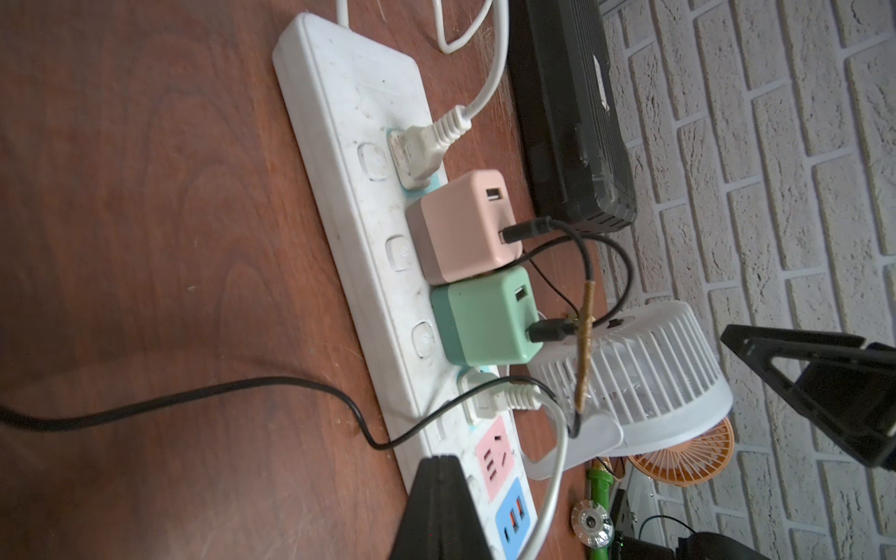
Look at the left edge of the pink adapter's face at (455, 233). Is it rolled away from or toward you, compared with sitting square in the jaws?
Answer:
Away.
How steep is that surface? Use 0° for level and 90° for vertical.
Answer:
88 degrees.
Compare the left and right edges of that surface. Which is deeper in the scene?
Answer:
Left.
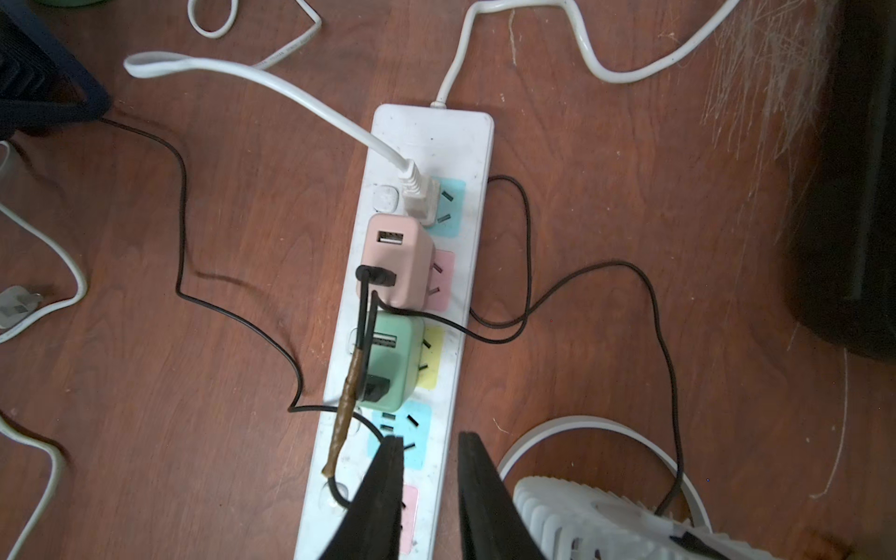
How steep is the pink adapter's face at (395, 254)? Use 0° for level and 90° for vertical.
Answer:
2 degrees.
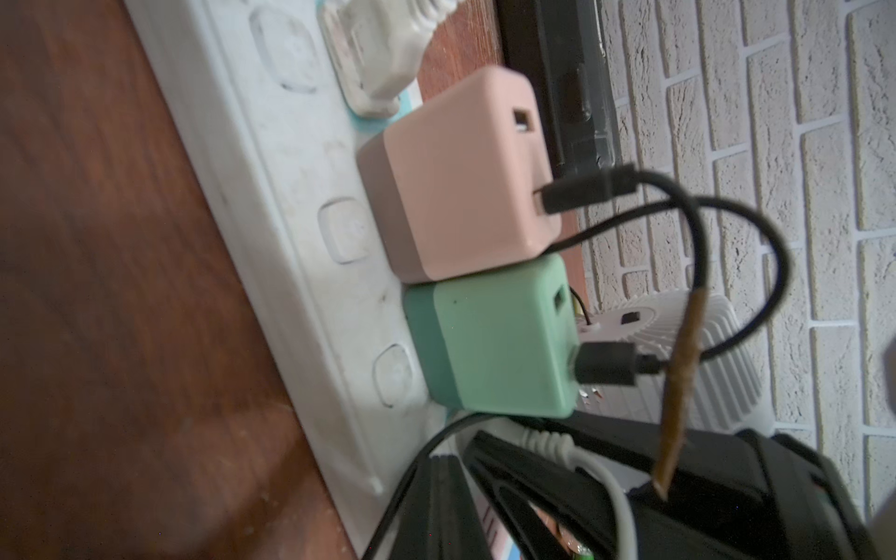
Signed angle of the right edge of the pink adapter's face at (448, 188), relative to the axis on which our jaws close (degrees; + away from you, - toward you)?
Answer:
-28
